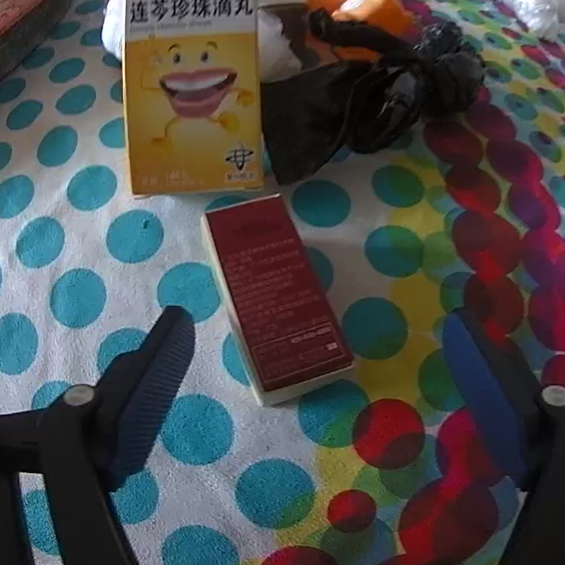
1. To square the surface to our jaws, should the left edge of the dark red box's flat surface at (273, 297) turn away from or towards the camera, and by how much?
Turn it away from the camera by 7 deg
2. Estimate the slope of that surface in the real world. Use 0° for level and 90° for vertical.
1 deg
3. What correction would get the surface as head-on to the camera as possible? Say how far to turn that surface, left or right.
Turn it left by 2 deg
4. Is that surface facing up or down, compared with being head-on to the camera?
Up
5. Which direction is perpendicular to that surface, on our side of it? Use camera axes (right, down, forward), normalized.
x=0.06, y=-0.40, z=-0.92
